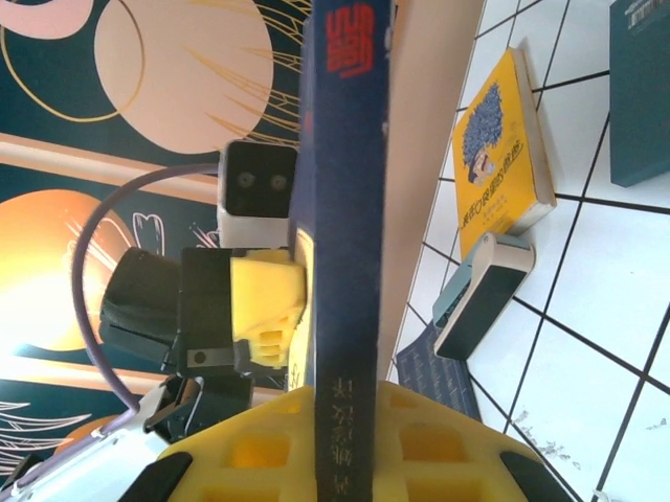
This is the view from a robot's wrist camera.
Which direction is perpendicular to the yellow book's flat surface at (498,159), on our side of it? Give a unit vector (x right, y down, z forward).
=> (-0.97, -0.18, -0.14)
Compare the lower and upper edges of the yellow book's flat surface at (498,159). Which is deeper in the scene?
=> Upper
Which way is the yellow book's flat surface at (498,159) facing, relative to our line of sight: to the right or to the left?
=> Left
